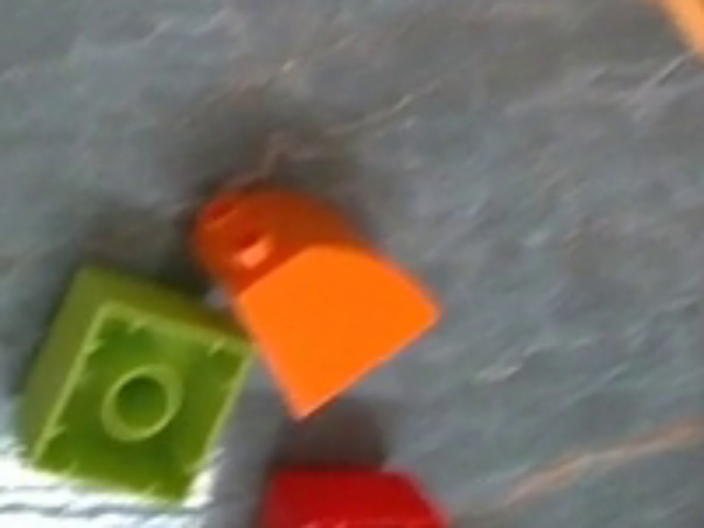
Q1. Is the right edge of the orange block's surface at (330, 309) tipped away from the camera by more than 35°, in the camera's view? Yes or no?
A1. no

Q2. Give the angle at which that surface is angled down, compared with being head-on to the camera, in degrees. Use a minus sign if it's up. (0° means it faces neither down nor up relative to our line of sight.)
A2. 25

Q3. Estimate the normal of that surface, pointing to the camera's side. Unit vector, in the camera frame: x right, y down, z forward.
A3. [0.38, 0.37, -0.85]

